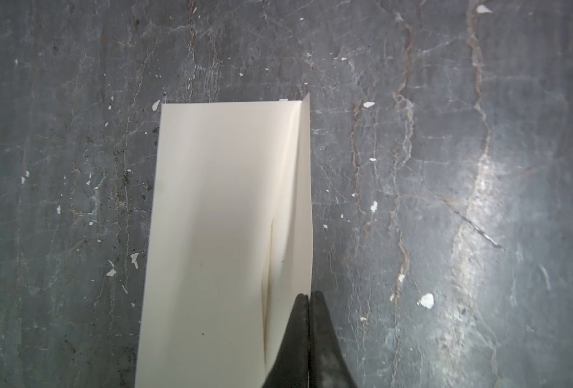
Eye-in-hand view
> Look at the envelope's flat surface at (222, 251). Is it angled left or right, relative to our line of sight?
left
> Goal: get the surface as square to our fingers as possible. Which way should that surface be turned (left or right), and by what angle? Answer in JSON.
{"turn": "right", "degrees": 15}
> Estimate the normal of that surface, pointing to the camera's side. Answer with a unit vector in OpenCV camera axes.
x=-0.32, y=-0.03, z=-0.95
